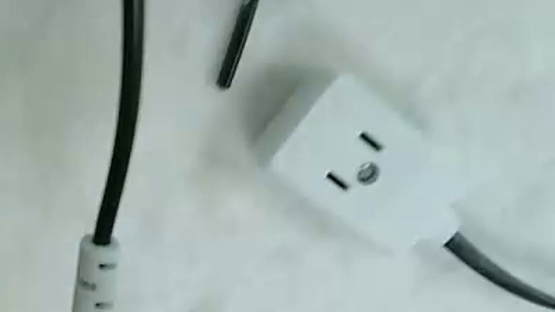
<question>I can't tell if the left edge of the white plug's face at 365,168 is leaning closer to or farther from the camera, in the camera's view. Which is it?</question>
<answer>Closer to the camera.</answer>
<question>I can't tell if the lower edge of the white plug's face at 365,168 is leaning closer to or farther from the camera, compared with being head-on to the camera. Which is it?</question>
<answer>Farther from the camera.</answer>
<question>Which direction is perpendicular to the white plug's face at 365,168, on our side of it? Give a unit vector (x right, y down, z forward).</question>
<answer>(0.22, 0.14, -0.97)</answer>
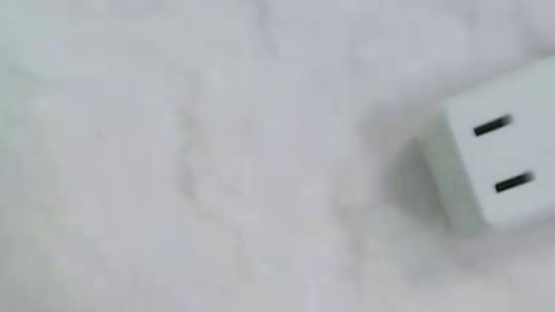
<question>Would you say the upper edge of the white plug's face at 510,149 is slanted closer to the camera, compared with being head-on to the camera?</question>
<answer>No.</answer>
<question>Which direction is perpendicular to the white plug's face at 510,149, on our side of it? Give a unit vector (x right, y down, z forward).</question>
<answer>(-0.17, -0.24, -0.96)</answer>
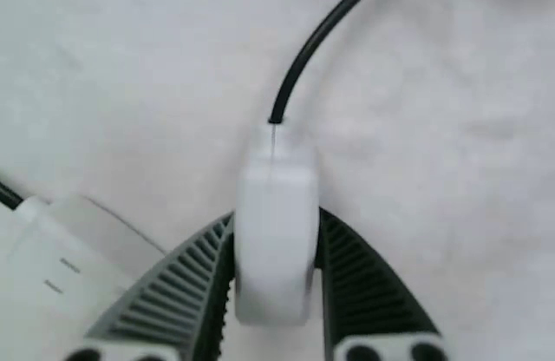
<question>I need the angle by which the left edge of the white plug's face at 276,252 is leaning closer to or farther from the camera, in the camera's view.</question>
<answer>Farther from the camera by 3 degrees.</answer>
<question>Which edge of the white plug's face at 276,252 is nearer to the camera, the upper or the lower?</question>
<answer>The upper edge.</answer>
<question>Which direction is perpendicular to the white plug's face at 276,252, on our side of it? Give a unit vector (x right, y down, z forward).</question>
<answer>(-0.05, 0.30, -0.95)</answer>
